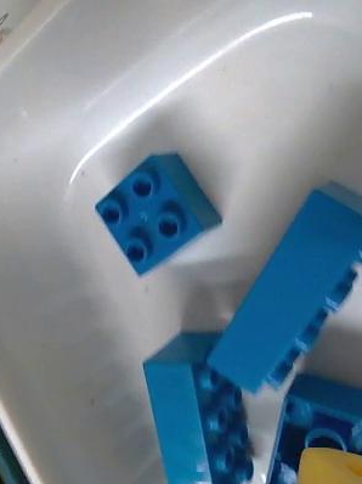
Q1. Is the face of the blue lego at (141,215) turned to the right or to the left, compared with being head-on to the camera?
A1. left

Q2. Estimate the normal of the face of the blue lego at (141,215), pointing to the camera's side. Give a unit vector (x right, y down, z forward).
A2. x=-0.33, y=0.16, z=-0.93

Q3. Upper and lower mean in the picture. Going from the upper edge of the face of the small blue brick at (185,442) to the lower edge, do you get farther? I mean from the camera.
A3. yes

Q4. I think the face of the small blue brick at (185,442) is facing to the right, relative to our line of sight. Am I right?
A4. no

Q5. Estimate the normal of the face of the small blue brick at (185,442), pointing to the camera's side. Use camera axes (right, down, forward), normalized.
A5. x=-0.39, y=0.18, z=-0.90

